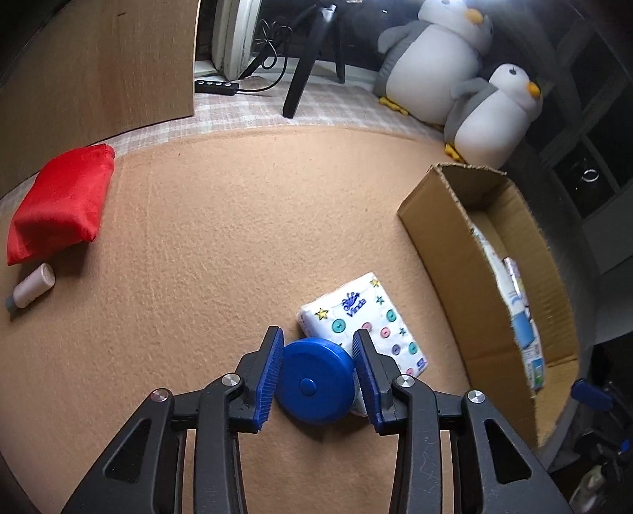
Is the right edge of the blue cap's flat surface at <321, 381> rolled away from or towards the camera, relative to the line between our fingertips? towards
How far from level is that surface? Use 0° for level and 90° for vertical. 46 deg
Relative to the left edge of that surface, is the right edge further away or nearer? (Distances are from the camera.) nearer
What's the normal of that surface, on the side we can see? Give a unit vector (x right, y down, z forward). [-0.39, 0.00, -0.92]
